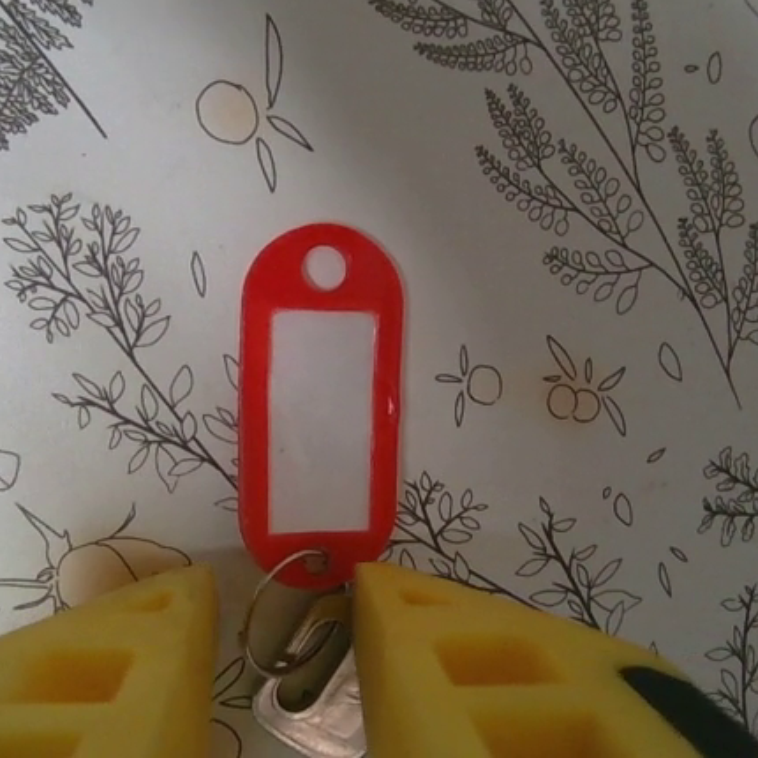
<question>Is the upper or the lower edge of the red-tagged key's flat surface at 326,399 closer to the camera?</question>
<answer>The upper edge.</answer>
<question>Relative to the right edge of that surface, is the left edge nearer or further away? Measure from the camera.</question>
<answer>Nearer.</answer>
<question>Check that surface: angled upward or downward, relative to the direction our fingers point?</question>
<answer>Up.</answer>
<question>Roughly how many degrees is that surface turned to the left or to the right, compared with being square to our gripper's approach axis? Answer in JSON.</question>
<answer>{"direction": "right", "degrees": 11}</answer>
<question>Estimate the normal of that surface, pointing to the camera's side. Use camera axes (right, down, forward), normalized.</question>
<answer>[0.32, 0.14, -0.94]</answer>
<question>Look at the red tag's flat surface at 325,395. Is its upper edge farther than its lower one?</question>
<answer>No.</answer>
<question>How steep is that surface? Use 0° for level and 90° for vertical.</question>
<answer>0°.</answer>
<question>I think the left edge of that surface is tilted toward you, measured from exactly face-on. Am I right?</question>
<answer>Yes.</answer>
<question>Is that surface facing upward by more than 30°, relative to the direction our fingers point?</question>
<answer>No.</answer>
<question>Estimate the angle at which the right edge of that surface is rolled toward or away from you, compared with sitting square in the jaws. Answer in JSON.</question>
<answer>{"direction": "away", "degrees": 10}</answer>
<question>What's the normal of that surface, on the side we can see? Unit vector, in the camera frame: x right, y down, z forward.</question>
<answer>[0.32, 0.14, -0.94]</answer>
